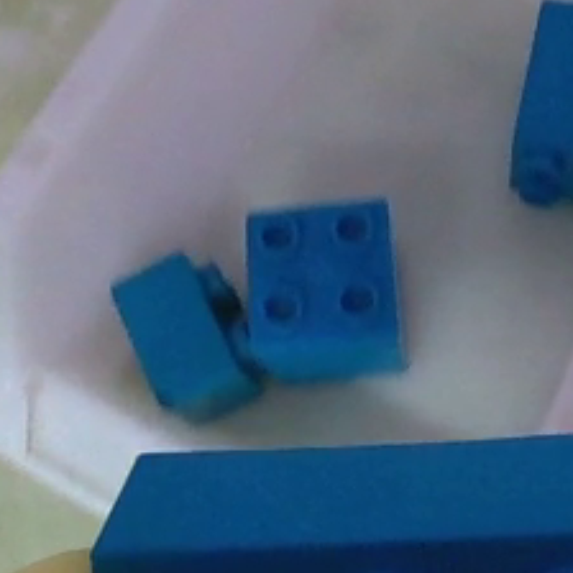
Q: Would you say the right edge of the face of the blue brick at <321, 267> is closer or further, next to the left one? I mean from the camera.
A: closer
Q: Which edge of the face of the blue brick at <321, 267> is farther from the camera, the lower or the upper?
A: upper
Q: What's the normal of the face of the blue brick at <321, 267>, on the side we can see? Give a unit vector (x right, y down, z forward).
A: x=-0.21, y=-0.31, z=-0.93
